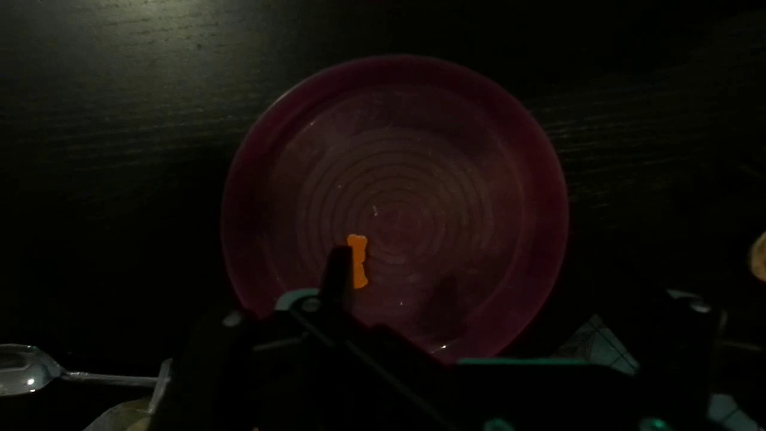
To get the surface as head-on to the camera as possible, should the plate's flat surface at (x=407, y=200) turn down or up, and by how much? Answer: turn it 12 degrees up
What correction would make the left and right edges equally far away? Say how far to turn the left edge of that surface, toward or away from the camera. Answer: turn it 6 degrees away from the camera
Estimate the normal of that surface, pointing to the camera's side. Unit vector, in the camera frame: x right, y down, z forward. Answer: [0.05, 0.24, -0.97]
